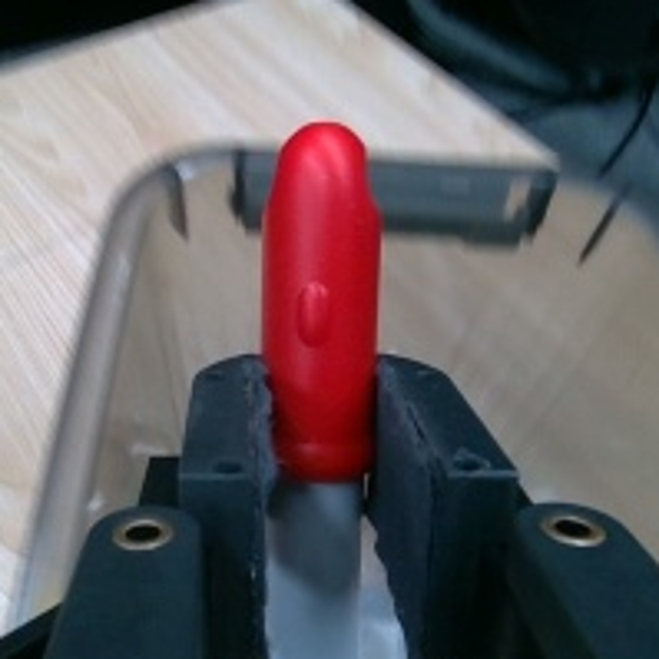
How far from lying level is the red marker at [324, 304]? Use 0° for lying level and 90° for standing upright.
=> 35°
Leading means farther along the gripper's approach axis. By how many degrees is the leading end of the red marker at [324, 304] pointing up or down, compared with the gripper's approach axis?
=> 73° up
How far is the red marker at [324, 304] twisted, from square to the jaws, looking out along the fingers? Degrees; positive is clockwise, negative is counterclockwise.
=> 2
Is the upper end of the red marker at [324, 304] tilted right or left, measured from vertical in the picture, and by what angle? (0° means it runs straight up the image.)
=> 2° right
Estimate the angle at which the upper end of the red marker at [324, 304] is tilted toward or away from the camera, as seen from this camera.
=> 4° away from the camera
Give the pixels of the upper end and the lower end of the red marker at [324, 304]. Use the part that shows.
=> [331, 124] and [316, 479]
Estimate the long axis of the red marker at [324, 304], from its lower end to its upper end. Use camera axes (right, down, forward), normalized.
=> (0.04, -1.00, 0.04)
